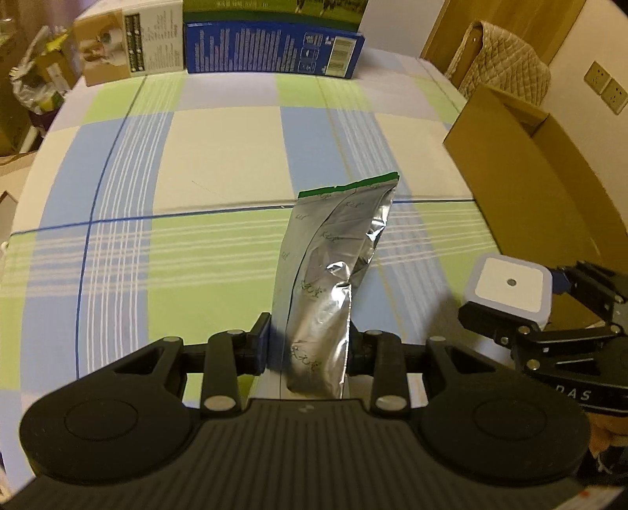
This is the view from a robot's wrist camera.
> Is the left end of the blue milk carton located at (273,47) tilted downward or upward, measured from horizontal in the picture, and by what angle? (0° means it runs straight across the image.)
2 degrees up
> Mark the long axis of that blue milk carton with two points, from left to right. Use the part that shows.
(184,50) and (361,57)
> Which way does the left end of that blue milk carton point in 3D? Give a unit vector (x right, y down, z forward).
[-0.96, 0.07, -0.25]
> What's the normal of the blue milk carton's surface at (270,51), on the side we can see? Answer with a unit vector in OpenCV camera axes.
[0.18, 0.87, -0.45]
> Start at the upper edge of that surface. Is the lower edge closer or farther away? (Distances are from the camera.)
farther away
